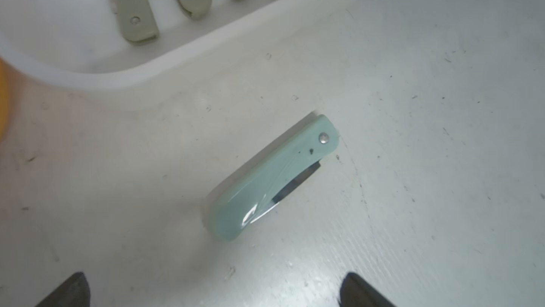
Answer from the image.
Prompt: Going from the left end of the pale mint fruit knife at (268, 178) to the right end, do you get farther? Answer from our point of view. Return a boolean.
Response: True

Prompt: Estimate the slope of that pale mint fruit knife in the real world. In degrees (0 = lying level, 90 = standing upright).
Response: 4°

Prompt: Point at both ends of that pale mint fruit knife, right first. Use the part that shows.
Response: (332, 123) and (208, 230)

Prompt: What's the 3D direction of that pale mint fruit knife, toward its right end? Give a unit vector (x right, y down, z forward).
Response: x=0.74, y=-0.61, z=0.30

